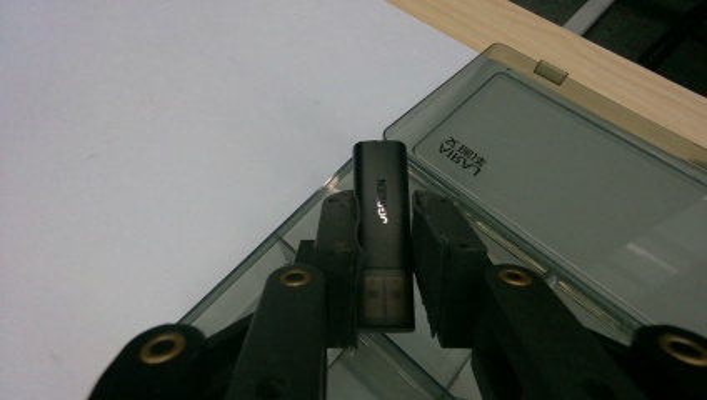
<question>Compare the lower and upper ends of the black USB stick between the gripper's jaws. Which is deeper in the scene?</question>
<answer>Upper</answer>
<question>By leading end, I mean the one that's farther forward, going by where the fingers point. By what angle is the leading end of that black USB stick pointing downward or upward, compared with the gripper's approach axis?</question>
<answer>49 deg up</answer>
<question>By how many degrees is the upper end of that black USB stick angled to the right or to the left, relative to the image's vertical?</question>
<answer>2 deg left</answer>
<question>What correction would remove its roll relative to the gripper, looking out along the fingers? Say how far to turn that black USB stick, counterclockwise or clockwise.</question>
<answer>0 deg</answer>
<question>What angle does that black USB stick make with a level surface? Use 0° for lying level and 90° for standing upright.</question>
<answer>4 deg</answer>
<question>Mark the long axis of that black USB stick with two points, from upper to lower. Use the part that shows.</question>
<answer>(381, 141) and (387, 330)</answer>
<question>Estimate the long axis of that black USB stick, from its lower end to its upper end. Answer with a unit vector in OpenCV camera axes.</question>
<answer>[0.00, -0.92, 0.38]</answer>
